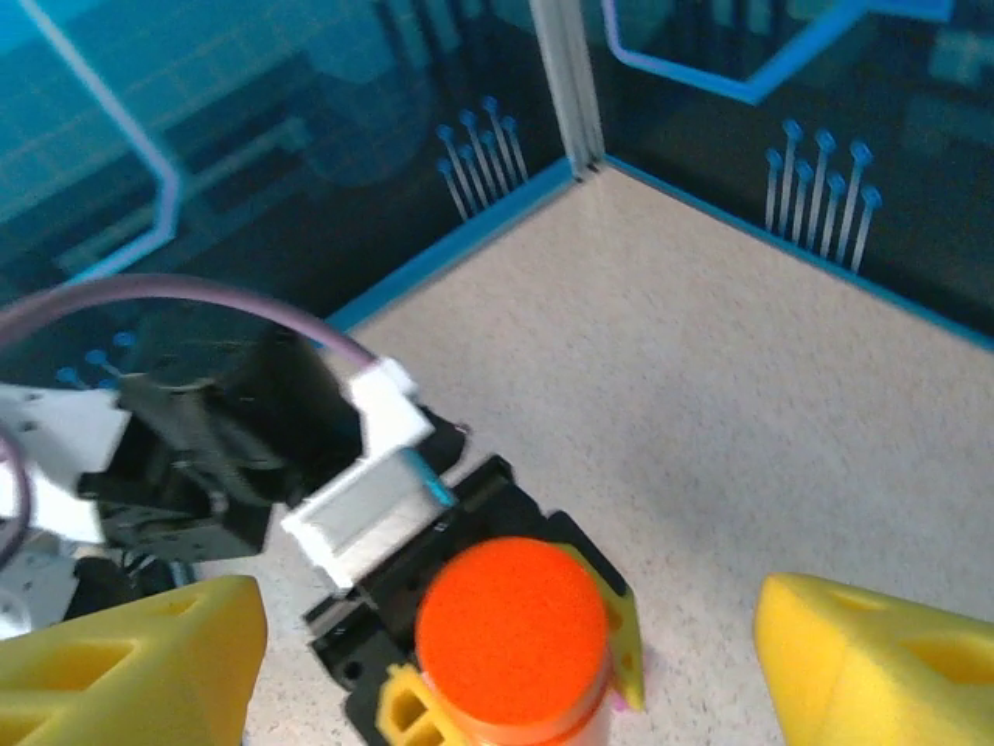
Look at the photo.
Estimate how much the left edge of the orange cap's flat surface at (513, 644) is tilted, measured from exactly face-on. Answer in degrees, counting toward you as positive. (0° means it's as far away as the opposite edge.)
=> -4
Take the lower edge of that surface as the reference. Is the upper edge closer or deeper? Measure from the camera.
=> deeper
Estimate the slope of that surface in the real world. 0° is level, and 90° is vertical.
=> 11 deg
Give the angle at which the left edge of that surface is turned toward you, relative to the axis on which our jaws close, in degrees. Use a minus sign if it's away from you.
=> -4
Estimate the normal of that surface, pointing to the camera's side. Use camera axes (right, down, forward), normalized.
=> (-0.09, -0.65, -0.76)
